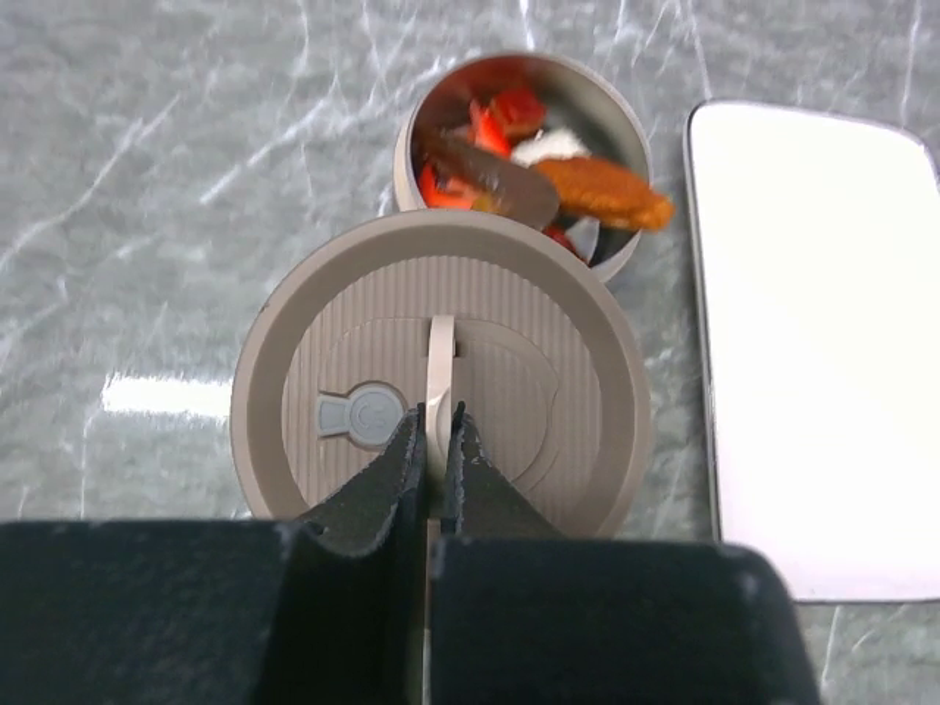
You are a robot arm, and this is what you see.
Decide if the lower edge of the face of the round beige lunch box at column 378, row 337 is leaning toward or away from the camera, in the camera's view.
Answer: toward the camera
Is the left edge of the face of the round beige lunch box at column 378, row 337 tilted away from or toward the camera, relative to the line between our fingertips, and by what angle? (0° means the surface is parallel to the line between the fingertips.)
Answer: away from the camera by 2 degrees
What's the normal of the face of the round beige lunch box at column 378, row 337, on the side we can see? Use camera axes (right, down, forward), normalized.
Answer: x=-0.03, y=-0.12, z=-0.99
